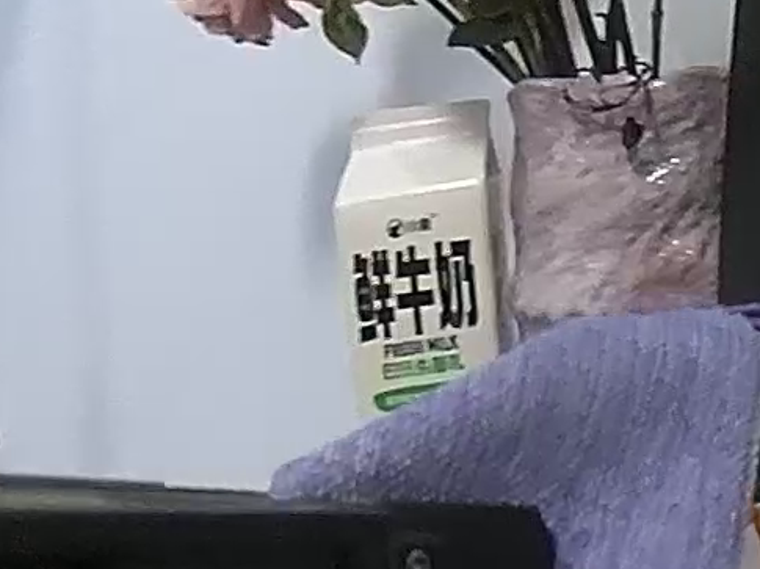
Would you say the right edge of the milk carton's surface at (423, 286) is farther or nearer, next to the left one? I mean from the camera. Nearer.
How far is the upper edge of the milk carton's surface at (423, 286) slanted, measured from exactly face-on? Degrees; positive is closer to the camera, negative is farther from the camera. 6
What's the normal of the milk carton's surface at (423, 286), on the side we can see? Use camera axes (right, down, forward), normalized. x=-0.23, y=0.10, z=-0.97
